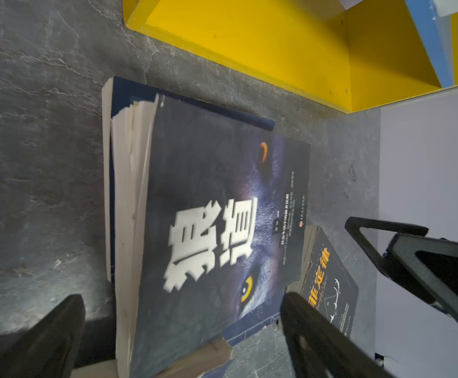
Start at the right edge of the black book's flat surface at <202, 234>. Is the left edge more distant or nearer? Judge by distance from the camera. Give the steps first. Normal (right, down, forward): x=0.80, y=0.18, z=-0.57
Result: Nearer.
